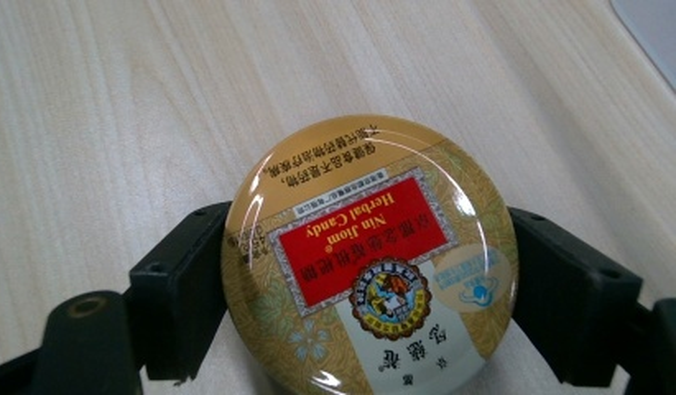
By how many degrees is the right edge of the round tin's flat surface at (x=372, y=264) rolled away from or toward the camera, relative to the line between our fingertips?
toward by 1 degree
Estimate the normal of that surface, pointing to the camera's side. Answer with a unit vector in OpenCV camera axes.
(0.01, -0.19, -0.98)
